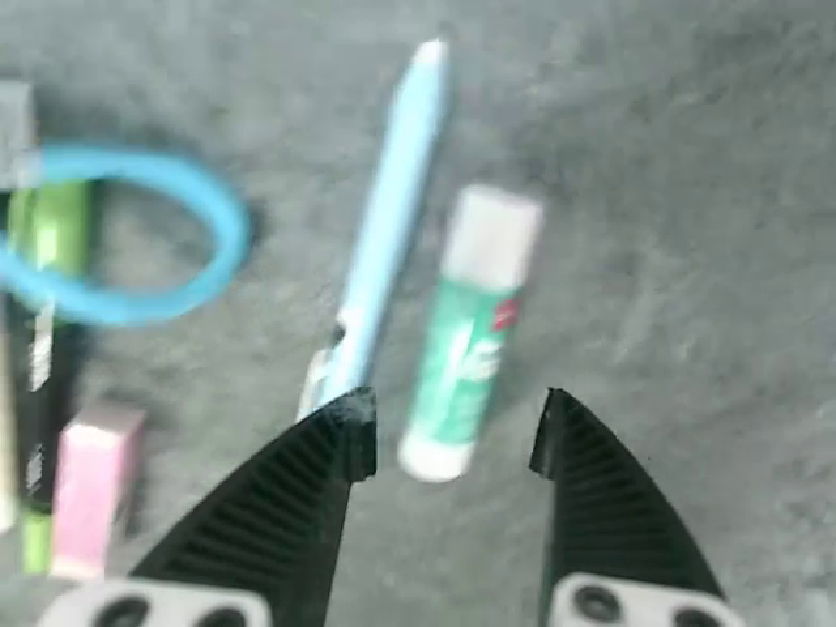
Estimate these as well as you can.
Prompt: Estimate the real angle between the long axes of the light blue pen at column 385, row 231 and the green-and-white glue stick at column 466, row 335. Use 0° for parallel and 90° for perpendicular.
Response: 4 degrees

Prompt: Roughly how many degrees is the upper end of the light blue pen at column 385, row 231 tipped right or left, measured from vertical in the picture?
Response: 15 degrees right

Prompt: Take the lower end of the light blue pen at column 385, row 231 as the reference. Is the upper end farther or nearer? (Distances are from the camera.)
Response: Nearer

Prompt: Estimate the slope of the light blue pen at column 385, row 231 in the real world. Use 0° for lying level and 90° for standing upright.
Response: 3 degrees

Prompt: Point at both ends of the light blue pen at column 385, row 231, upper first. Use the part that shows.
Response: column 438, row 38 and column 336, row 410

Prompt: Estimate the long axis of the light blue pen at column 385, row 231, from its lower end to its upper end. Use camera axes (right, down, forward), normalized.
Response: (0.28, -0.91, -0.31)

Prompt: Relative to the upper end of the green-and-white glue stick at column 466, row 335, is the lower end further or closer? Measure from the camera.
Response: Further

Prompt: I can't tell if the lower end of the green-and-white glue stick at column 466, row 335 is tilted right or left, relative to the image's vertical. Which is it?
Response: Left

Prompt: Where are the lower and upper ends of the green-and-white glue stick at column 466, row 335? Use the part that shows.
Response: column 429, row 482 and column 504, row 190

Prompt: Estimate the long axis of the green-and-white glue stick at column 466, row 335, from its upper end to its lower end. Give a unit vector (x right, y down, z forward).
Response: (-0.21, 0.93, 0.31)

